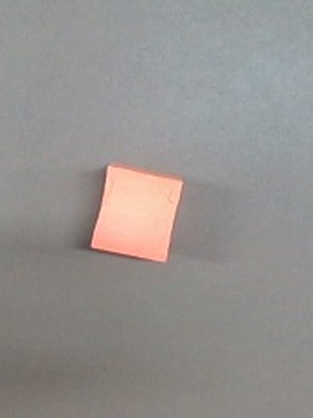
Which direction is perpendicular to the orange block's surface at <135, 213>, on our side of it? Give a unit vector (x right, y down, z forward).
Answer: x=-0.08, y=0.00, z=-1.00
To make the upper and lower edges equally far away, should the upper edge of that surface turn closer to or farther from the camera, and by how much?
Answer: 0°
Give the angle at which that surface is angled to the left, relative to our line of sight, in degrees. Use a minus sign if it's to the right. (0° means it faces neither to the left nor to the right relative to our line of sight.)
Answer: 6
